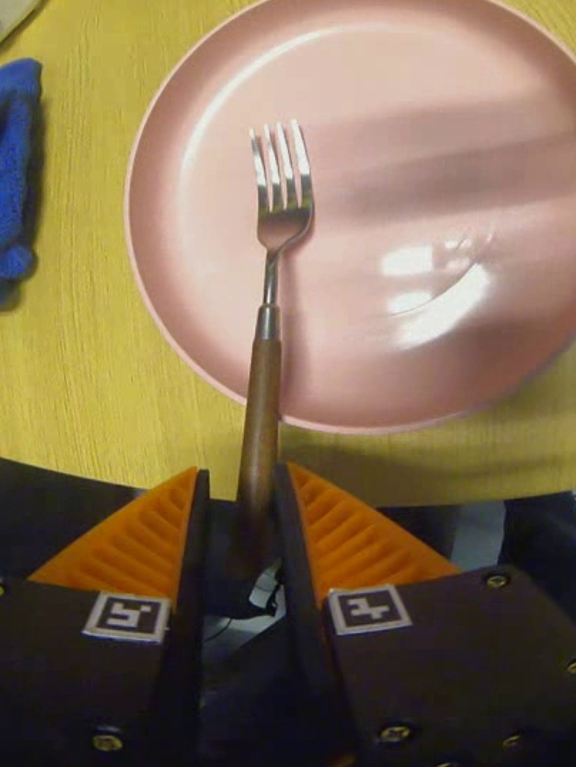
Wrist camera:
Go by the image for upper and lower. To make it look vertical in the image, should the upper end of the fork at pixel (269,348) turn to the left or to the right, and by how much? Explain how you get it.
Ends: upper (287,120); lower (243,575)
Result: Turn it left by 5 degrees

